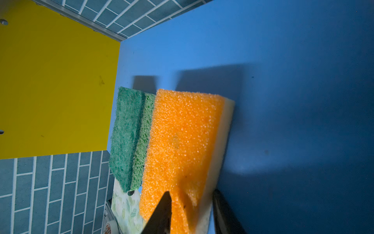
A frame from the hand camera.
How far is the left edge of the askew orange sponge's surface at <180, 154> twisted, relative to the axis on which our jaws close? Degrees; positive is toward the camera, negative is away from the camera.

-42

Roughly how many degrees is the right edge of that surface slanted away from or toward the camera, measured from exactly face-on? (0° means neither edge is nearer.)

Toward the camera by 46°

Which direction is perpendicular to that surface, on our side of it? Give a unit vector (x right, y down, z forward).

x=-0.67, y=-0.08, z=-0.73

